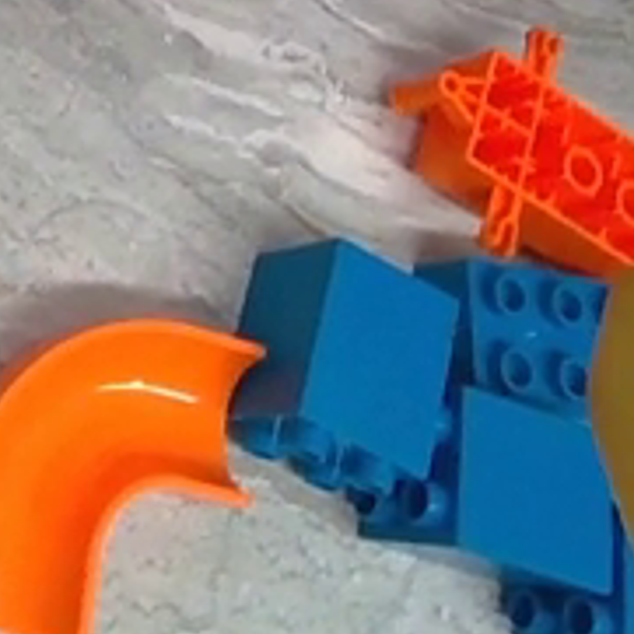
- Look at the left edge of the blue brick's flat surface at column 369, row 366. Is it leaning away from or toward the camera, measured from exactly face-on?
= toward
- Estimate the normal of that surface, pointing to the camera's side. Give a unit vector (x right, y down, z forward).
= x=0.52, y=-0.11, z=-0.84
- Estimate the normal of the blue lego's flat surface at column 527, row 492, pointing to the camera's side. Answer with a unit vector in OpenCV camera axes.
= x=0.59, y=-0.09, z=-0.80
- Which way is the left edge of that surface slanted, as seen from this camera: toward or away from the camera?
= toward
